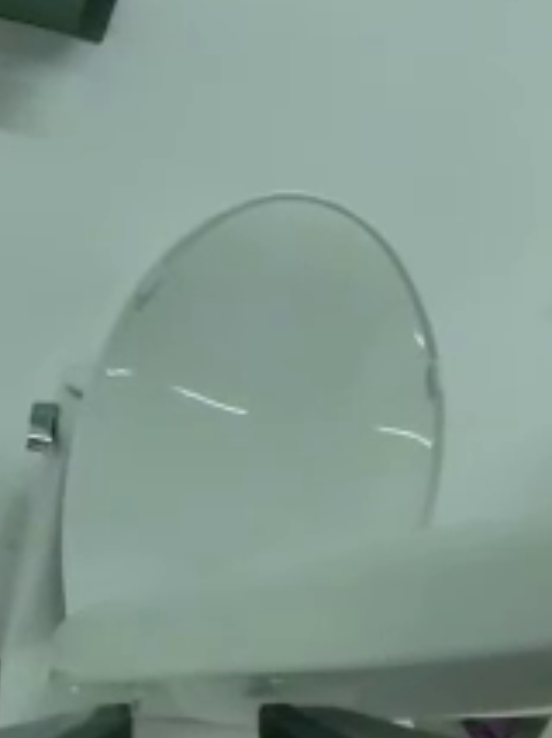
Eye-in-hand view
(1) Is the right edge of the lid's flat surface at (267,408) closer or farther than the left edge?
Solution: Farther.
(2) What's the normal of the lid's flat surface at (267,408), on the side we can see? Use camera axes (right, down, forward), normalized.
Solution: (0.41, -0.05, -0.91)
